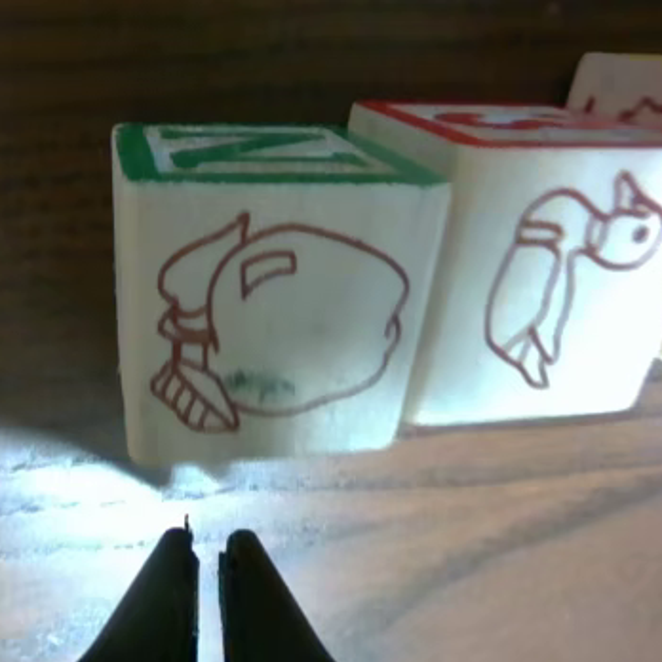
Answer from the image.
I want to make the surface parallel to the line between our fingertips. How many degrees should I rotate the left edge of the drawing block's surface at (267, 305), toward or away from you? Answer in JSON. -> {"turn": "away", "degrees": 8}
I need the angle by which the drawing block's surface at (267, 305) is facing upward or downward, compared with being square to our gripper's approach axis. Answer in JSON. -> {"direction": "down", "degrees": 3}
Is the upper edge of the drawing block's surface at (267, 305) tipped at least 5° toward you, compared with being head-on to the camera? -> Yes.
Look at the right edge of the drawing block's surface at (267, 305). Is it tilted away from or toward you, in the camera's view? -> Away.
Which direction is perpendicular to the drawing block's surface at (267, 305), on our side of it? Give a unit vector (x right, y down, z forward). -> (0.30, 0.47, -0.83)
